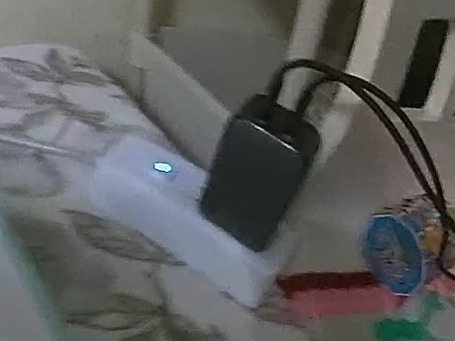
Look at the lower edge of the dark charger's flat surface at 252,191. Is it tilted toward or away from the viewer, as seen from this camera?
Away
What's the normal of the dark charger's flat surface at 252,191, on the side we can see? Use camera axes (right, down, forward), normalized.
[-0.35, 0.45, -0.82]
